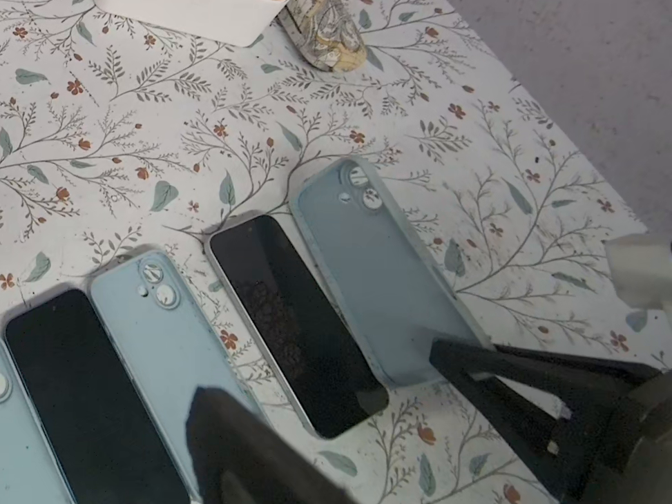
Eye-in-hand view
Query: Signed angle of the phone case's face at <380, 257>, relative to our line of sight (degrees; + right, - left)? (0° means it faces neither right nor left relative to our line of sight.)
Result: -38
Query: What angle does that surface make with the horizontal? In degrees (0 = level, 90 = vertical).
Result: 83 deg
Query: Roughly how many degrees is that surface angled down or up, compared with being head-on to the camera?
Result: 0 deg
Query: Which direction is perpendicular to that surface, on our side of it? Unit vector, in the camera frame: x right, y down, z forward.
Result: [-0.66, -0.01, -0.75]
